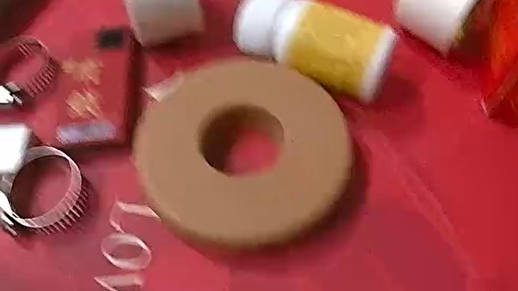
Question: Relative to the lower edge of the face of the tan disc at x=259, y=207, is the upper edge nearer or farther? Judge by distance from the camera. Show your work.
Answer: Normal (right, down, forward): [-0.02, -0.47, -0.88]
Result: farther

